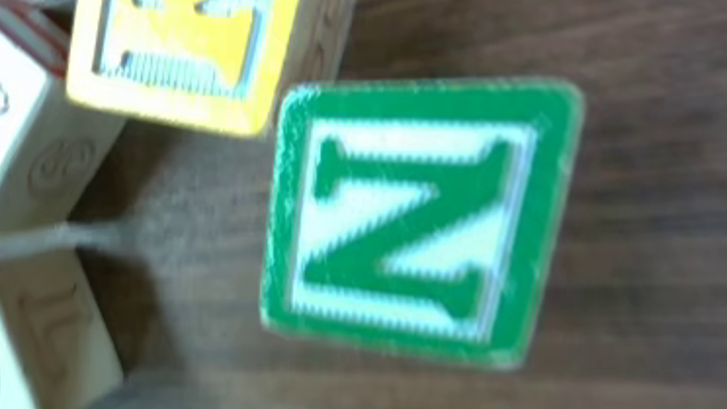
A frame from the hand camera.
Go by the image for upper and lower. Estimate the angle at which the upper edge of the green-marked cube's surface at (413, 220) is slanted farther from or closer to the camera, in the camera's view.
closer to the camera by 5°
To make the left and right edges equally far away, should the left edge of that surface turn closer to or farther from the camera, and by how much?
turn it closer to the camera by 4°
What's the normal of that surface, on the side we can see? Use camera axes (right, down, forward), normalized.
x=-0.14, y=0.06, z=-0.99
